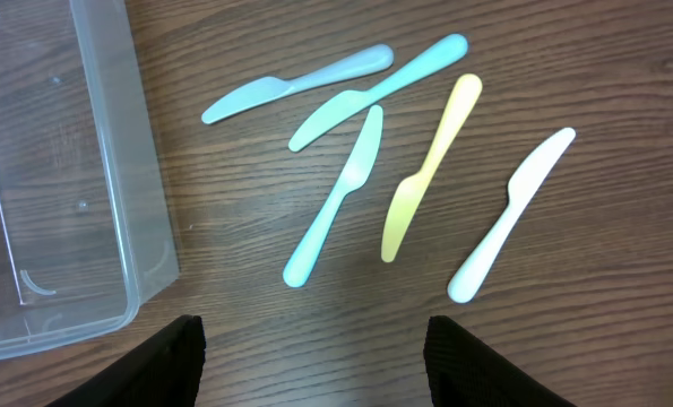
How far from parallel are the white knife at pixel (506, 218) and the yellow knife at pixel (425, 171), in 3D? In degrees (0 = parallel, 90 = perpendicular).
2°

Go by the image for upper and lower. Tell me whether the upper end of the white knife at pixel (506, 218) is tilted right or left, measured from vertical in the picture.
right

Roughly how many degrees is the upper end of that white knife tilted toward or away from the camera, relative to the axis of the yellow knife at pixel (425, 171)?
2° away from the camera

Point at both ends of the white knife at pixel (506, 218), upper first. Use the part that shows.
(561, 125) and (456, 302)

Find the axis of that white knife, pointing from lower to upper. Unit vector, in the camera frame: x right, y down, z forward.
[0.50, -0.86, 0.00]

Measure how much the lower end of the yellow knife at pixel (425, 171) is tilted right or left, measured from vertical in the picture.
29° left

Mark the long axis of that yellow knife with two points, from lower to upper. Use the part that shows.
(377, 257) and (477, 76)

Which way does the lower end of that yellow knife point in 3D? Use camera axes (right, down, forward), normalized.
[-0.47, 0.88, 0.02]

